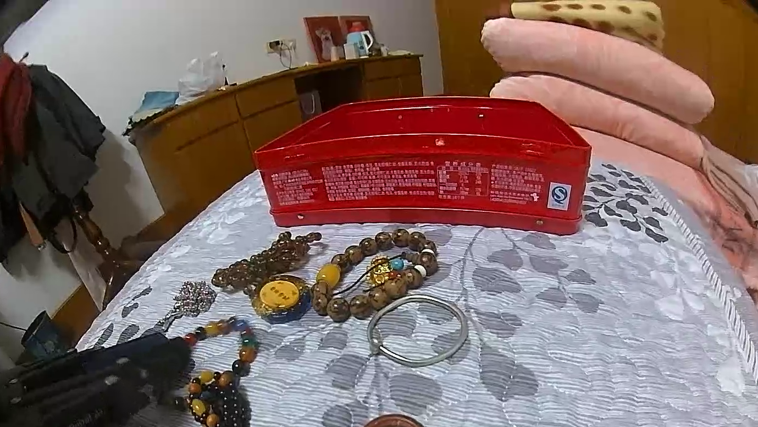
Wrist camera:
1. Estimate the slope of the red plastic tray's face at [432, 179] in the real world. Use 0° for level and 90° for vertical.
90 degrees.
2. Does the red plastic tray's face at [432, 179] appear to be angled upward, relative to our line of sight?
No.
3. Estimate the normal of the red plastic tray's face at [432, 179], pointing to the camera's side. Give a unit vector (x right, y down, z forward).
x=-0.24, y=0.45, z=-0.86
